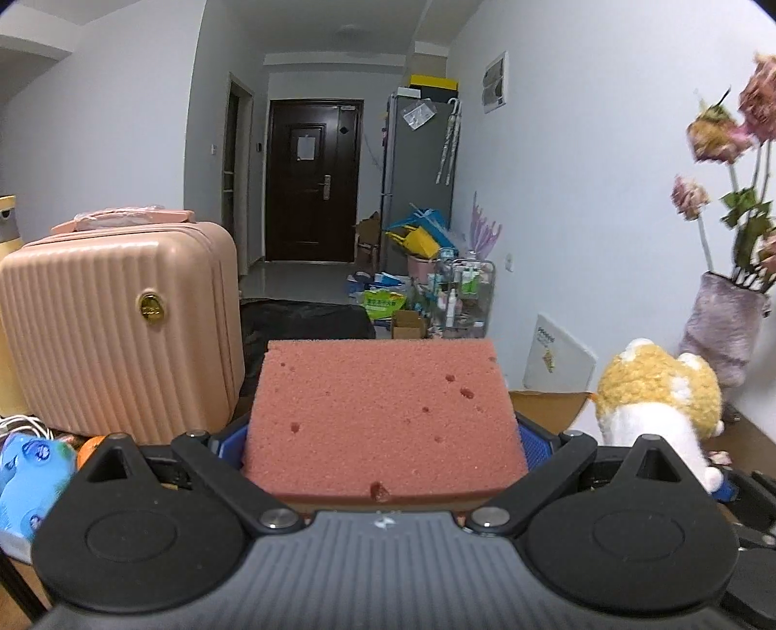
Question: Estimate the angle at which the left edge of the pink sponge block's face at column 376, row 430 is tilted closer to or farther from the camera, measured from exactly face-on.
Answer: closer to the camera by 1°

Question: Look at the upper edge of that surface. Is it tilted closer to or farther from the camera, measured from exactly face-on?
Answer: farther from the camera

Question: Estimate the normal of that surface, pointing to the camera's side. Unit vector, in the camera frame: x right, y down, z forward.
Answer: [0.04, -0.75, -0.66]

